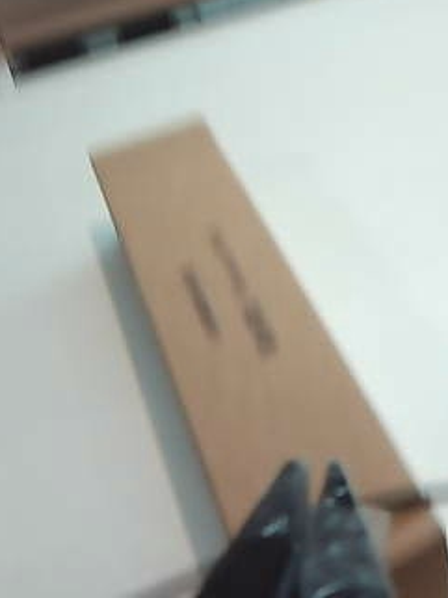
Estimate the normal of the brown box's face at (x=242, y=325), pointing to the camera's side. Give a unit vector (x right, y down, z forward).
(-0.22, -0.67, -0.71)
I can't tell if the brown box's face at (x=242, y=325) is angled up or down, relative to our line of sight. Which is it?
Up.
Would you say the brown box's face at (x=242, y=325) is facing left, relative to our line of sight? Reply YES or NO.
YES
